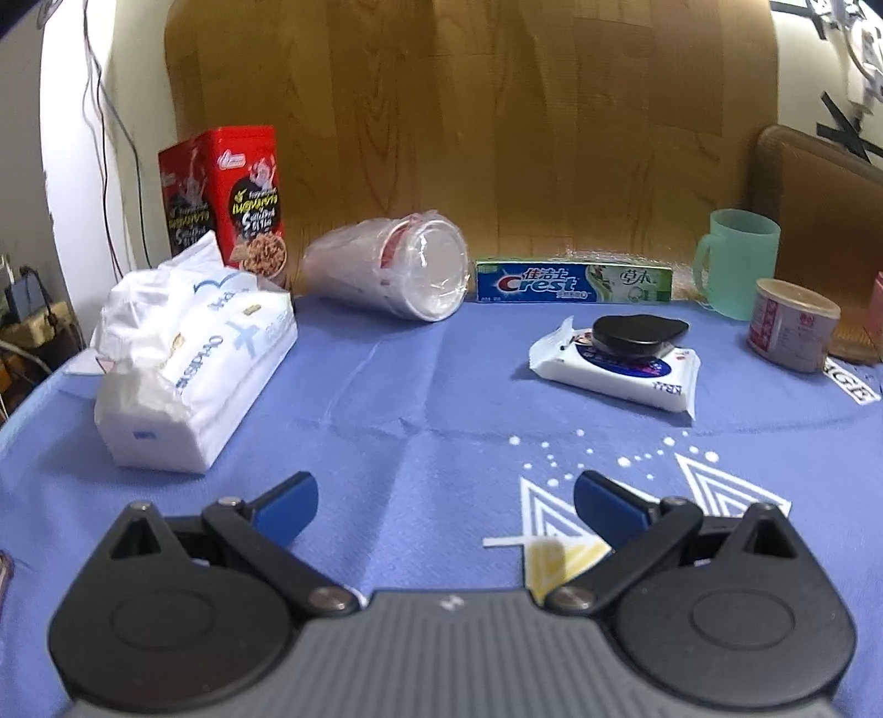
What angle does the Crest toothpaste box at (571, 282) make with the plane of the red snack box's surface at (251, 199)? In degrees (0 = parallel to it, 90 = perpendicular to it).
75 degrees
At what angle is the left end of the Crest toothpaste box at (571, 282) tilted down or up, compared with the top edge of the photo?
0 degrees
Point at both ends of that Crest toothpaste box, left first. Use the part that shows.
(469, 284) and (673, 285)
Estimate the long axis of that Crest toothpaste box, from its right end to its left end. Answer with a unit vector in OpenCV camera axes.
(-0.99, 0.03, 0.10)
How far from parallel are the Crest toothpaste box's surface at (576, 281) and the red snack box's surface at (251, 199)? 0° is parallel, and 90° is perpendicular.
75 degrees
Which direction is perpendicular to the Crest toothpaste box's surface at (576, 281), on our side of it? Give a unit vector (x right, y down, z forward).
(-0.09, 0.31, -0.95)
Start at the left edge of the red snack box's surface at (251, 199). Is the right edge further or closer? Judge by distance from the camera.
further
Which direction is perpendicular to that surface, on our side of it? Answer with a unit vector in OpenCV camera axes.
(0.94, 0.10, -0.32)
